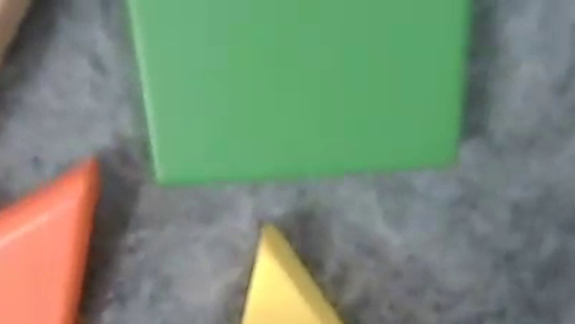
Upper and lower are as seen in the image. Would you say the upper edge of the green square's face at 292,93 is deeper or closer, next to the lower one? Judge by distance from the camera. Closer.
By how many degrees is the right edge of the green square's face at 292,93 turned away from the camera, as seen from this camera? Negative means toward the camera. 0
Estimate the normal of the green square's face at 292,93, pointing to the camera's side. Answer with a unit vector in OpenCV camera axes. x=-0.01, y=0.33, z=-0.94
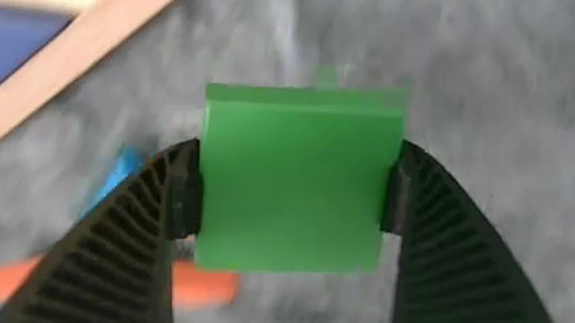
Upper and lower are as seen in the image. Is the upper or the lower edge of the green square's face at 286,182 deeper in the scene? Lower.
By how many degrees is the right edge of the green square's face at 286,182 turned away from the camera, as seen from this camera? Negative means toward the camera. 5
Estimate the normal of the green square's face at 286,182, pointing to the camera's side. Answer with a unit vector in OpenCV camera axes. x=0.08, y=0.44, z=-0.89
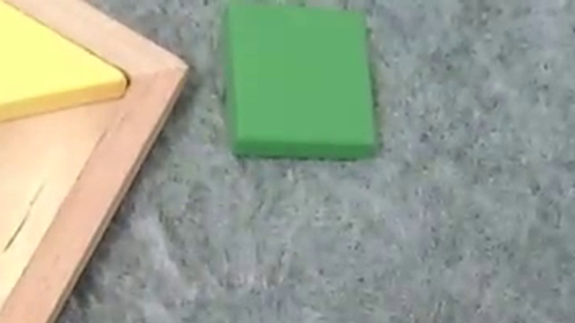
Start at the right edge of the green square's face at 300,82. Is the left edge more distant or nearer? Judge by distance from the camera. Nearer.
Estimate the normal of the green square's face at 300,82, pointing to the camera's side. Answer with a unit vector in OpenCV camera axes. x=0.27, y=-0.39, z=-0.88
